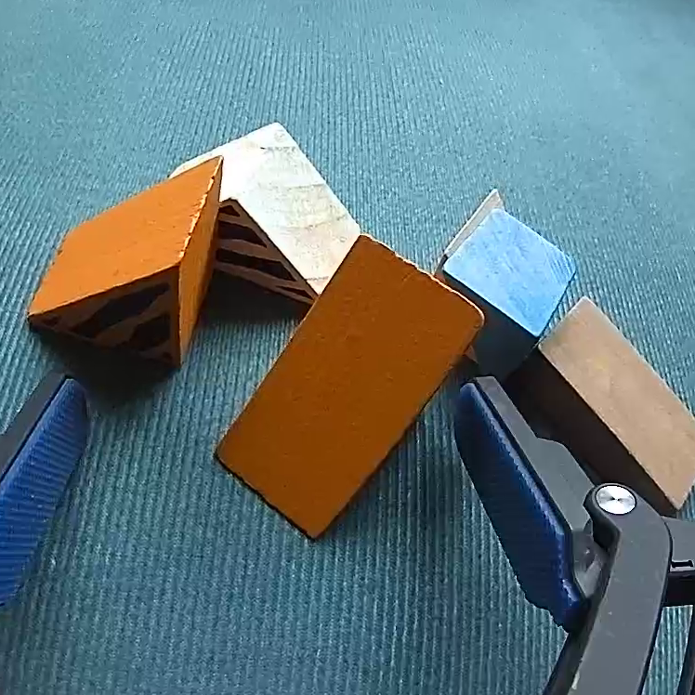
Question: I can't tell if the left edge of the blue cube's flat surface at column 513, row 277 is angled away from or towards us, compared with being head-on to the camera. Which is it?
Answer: towards us

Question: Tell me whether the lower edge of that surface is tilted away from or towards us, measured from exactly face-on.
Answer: towards us

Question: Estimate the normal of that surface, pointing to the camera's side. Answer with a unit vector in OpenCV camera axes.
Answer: (0.20, -0.49, -0.85)

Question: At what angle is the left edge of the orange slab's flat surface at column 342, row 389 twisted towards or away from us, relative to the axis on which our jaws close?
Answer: away from us by 24 deg

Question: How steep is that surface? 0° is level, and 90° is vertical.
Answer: 44 deg

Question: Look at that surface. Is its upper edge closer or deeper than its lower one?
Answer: closer

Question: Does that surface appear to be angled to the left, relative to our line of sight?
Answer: yes

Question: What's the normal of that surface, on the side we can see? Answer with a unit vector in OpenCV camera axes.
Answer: (-0.27, 0.12, -0.96)

